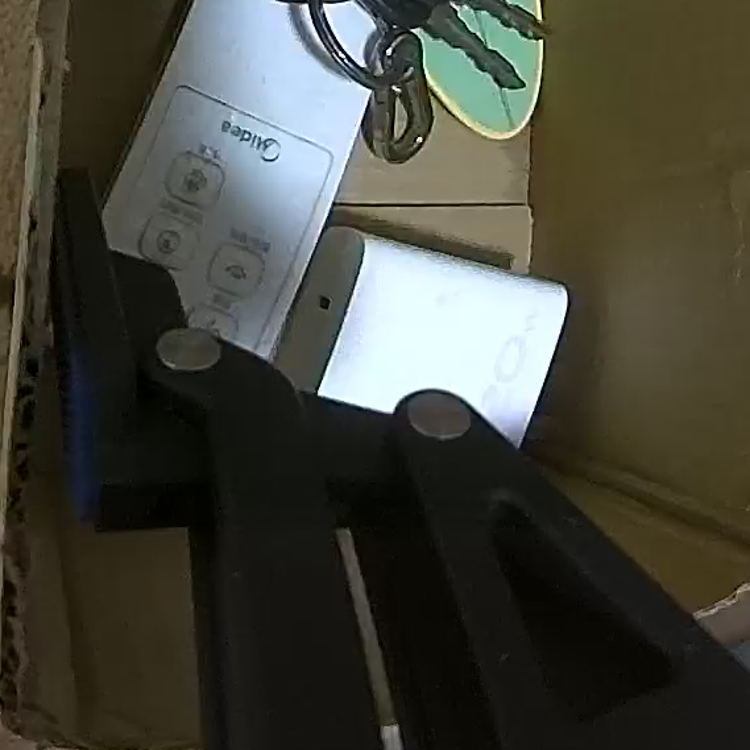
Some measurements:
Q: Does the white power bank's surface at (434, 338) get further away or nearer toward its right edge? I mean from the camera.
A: further away
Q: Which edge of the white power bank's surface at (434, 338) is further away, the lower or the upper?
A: the lower edge
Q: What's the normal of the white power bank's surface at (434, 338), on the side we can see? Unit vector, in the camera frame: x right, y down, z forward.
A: [0.43, 0.22, -0.88]
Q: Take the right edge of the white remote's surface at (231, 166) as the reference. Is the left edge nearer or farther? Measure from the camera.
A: nearer
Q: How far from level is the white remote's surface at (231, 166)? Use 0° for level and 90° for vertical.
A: 2 degrees
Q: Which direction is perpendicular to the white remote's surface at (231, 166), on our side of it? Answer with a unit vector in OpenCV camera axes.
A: [0.43, 0.20, -0.88]
